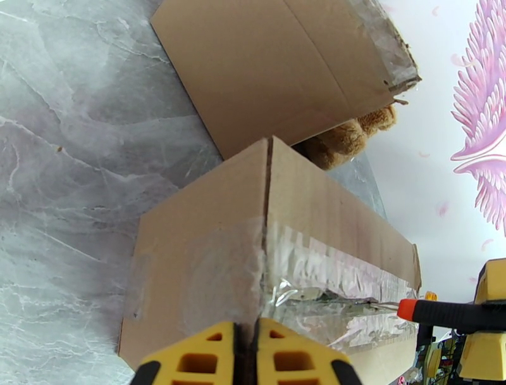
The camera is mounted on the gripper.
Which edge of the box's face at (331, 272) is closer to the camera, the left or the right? the left edge
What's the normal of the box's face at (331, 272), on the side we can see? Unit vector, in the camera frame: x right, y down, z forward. [0.65, -0.24, -0.72]
